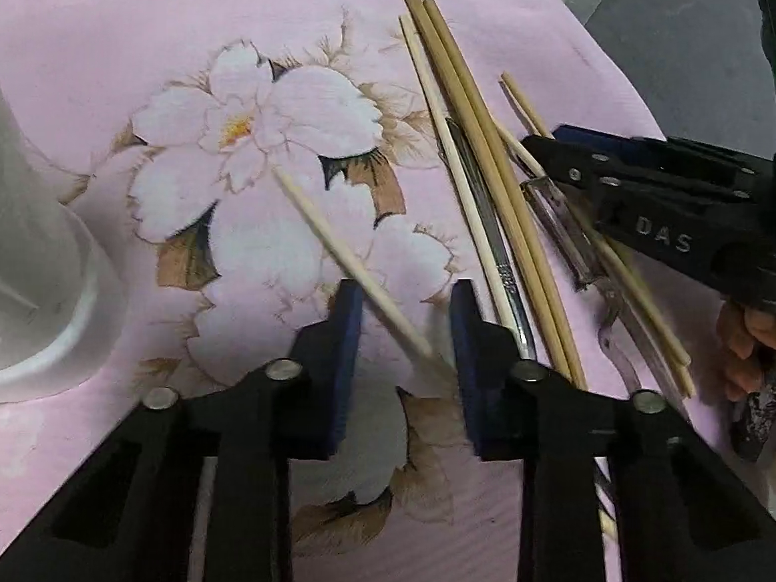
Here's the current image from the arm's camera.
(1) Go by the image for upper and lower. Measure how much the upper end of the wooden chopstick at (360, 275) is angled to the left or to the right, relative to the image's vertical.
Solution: to the left by 39 deg
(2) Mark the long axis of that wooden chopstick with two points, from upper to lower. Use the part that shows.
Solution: (275, 164) and (451, 381)
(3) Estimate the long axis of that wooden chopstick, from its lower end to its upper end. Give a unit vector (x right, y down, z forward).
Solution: [-0.63, -0.77, 0.01]
